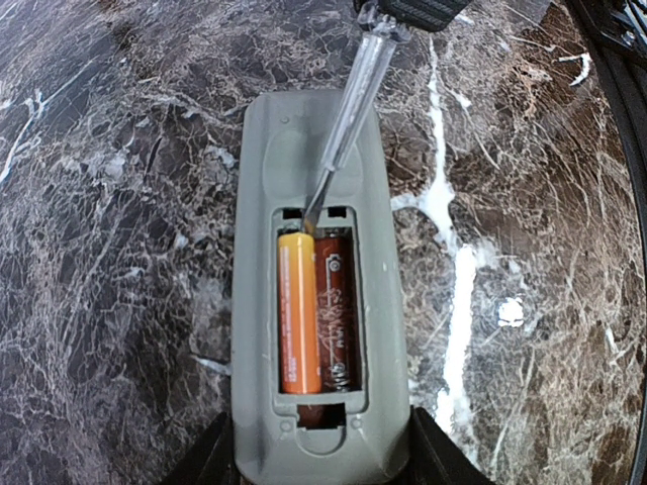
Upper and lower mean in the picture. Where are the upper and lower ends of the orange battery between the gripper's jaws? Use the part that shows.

(294, 233) and (302, 393)

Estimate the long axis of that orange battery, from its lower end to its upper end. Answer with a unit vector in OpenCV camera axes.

x=-0.06, y=-0.95, z=0.30

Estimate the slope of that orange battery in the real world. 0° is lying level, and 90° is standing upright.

2 deg

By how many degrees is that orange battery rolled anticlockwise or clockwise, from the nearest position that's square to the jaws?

anticlockwise by 3 deg

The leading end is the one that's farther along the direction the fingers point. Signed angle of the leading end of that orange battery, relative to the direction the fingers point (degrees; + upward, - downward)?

48

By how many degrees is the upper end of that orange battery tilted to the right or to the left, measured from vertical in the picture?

to the left by 3 deg

